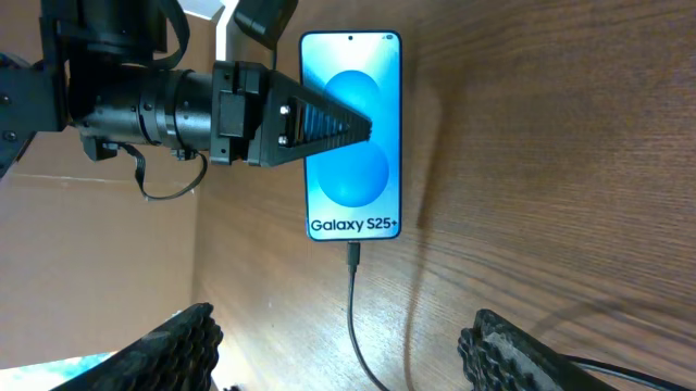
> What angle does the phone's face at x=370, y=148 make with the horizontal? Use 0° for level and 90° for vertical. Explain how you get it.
Normal (right, down, forward): x=-0.02, y=0.17, z=-0.98
Up: x=-0.80, y=-0.04, z=-0.59
Result: 54 deg
